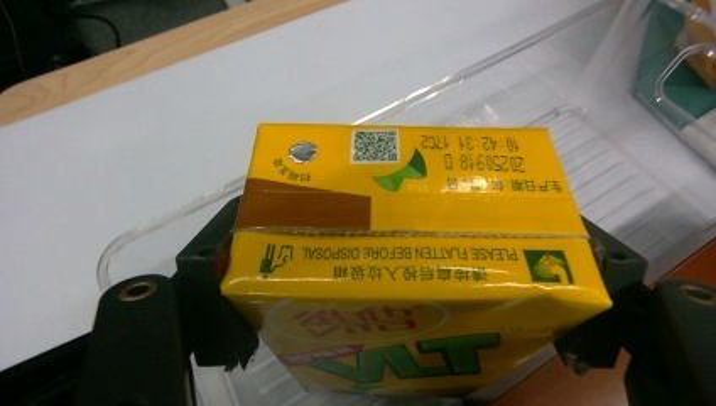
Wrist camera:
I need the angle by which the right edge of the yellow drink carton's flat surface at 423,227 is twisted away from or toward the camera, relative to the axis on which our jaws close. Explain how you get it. Normal (right, down, forward): [-0.01, -0.52, -0.86]
Line between the fingertips: [1.00, 0.01, 0.00]
Result: toward by 1°
